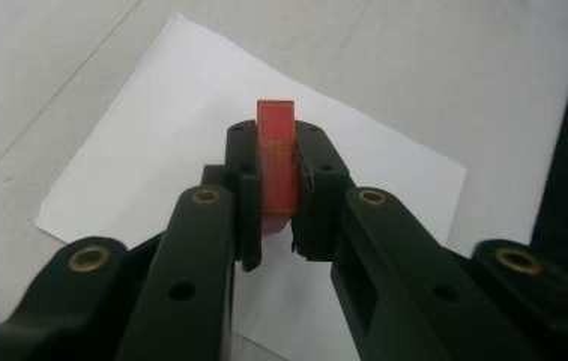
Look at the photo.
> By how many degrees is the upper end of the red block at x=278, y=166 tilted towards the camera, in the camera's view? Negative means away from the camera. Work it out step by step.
Ends: upper x=275, y=99; lower x=280, y=232
Axis, lower to upper (right, down, forward): x=-0.04, y=-0.98, z=0.20
Result: -15
